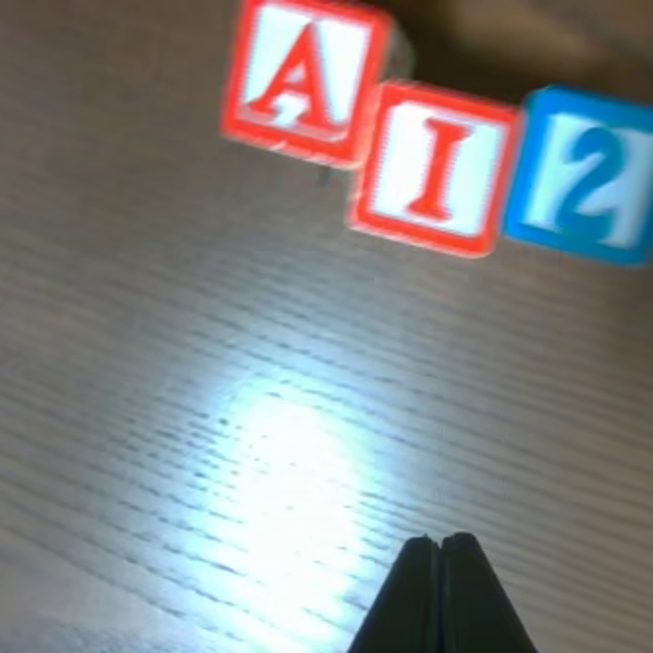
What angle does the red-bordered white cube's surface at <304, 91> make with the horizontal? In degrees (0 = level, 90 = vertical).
0°

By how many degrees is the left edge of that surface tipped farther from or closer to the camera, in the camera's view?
Farther from the camera by 18°

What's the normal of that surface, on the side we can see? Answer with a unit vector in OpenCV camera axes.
(-0.28, 0.18, -0.94)

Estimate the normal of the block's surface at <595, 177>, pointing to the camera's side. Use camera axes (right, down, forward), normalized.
(-0.26, 0.18, -0.95)

